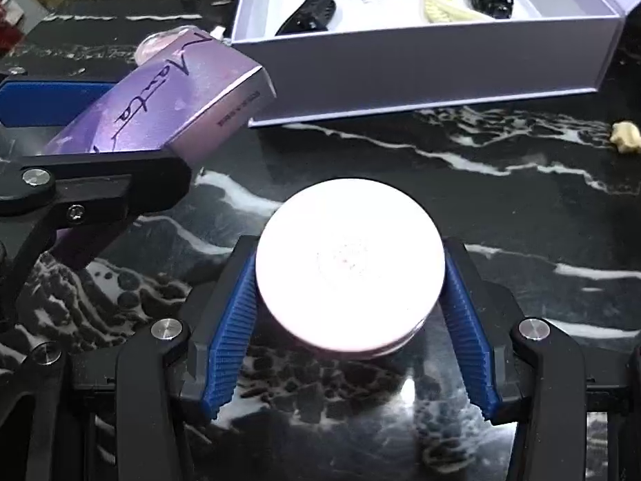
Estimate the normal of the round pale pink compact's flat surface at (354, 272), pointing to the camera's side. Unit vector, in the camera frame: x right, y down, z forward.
(-0.11, -0.38, -0.92)
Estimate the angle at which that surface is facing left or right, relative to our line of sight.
2 deg left.
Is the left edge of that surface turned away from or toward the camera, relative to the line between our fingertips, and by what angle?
3 deg away from the camera.
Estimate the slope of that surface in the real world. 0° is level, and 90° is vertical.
6 deg.
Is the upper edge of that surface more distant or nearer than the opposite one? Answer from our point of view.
More distant.
